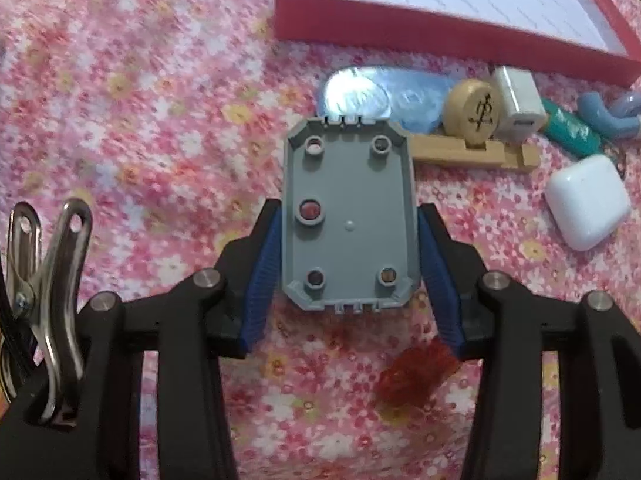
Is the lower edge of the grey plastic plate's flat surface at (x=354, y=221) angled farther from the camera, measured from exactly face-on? no
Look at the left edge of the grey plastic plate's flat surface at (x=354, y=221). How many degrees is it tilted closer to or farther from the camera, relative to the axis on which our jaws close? 3° closer to the camera
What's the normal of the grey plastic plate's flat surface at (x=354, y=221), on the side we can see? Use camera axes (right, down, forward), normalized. [0.00, -0.13, -0.99]
